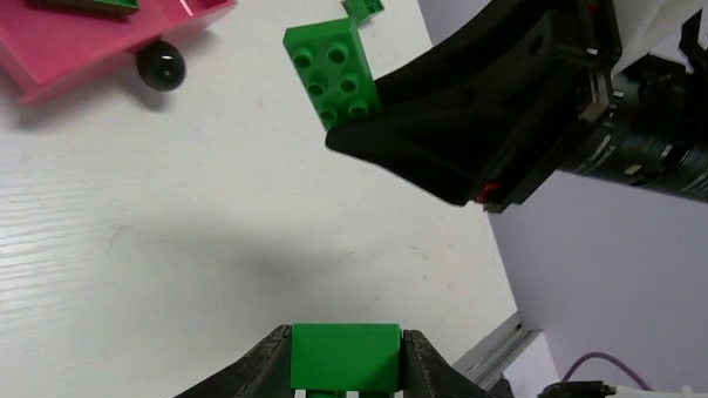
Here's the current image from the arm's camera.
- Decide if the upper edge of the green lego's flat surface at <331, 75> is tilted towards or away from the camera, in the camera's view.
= Towards the camera.
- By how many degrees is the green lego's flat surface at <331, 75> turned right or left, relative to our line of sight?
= 7° left.
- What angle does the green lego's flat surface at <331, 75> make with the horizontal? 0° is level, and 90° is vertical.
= 85°.
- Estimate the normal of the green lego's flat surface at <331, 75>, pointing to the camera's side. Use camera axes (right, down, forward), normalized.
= [-0.07, 0.74, -0.66]
